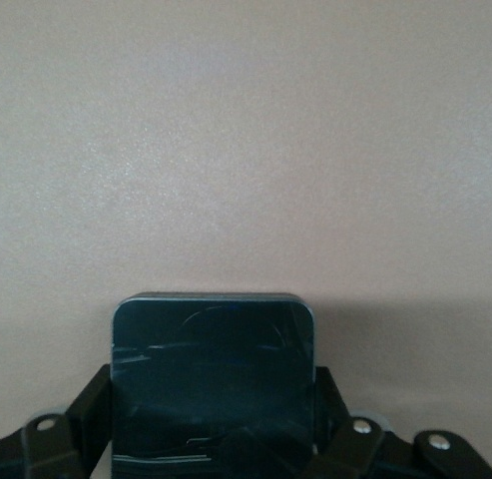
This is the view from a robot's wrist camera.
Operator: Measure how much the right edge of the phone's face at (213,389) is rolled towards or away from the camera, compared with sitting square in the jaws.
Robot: 0°
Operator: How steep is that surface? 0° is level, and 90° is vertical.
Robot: 2°
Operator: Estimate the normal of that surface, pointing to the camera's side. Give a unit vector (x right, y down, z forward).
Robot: x=0.01, y=-0.05, z=-1.00
